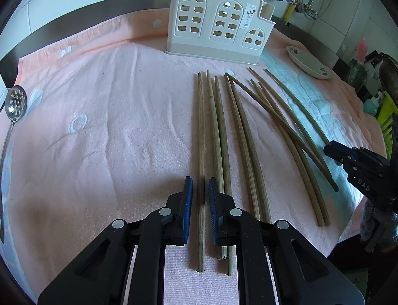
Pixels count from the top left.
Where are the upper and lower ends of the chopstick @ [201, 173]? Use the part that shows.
[200, 72] and [201, 272]
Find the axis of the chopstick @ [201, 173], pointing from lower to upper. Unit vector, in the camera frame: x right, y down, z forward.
(0.00, -0.87, 0.49)
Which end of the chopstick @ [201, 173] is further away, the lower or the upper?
The upper end.
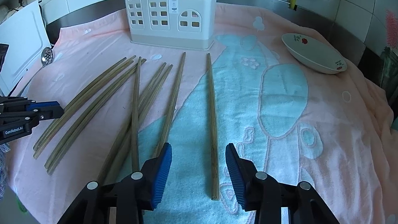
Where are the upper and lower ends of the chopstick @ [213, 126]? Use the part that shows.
[208, 53] and [215, 200]
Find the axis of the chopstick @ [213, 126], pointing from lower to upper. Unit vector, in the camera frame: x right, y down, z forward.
(0.02, -0.76, 0.65)
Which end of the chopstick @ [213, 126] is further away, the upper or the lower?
The upper end.
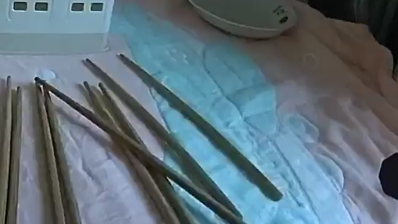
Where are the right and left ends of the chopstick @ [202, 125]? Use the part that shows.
[279, 199] and [119, 54]
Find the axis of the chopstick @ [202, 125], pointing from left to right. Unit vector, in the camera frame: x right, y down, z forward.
(0.68, 0.56, -0.47)
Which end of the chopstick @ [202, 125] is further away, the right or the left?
The left end.
